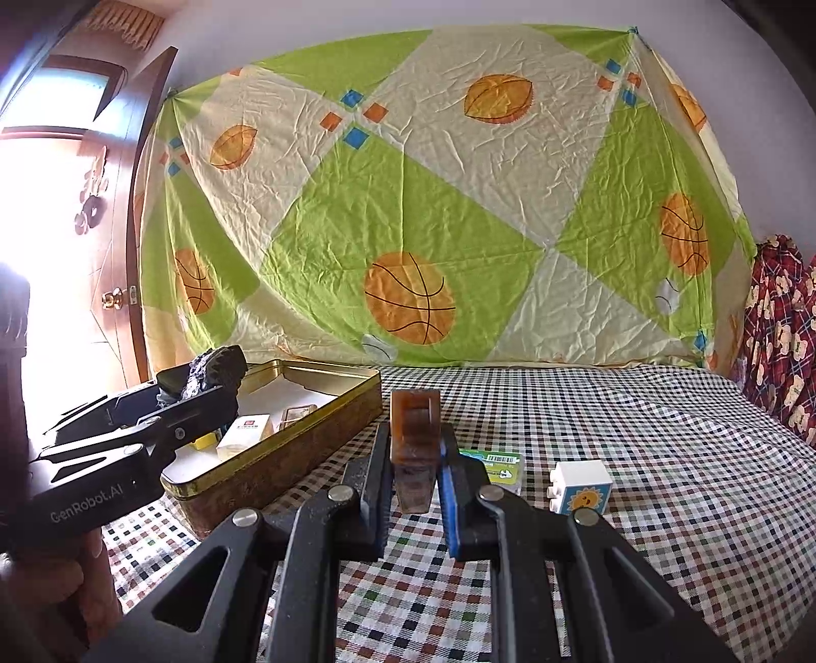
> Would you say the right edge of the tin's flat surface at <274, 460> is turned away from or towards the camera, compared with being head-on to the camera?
Away.
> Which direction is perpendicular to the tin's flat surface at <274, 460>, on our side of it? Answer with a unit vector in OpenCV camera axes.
x=0.91, y=0.00, z=-0.41
